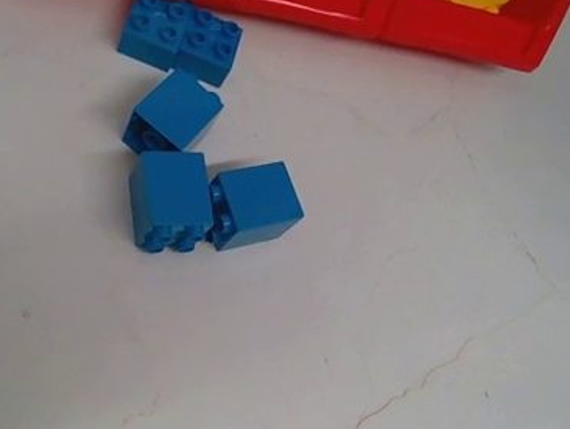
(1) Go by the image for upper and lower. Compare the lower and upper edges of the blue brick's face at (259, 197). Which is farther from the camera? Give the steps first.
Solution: Normal (right, down, forward): [0.44, -0.34, -0.83]
Result: upper
